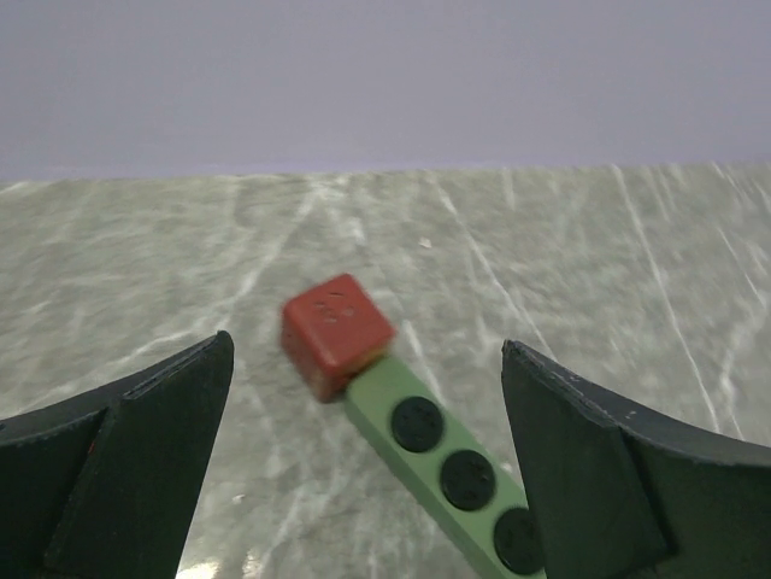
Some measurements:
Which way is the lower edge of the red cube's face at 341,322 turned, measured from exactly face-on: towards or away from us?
towards us
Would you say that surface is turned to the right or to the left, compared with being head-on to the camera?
to the right
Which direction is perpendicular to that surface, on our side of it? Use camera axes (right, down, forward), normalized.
(0.21, -0.52, -0.83)
